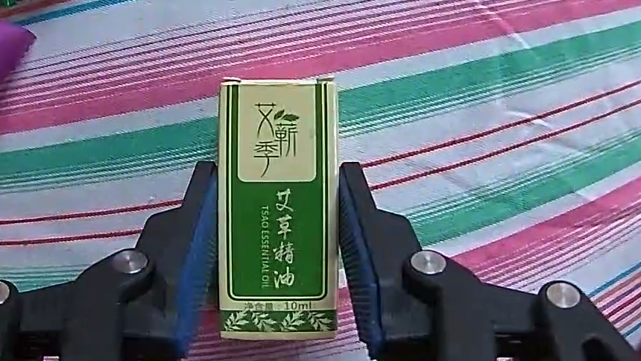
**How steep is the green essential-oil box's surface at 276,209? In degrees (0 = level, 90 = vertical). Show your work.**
Normal (right, down, forward): [0.12, 0.02, -0.99]
Up: [0.11, 0.09, -0.99]
Result: 4 degrees

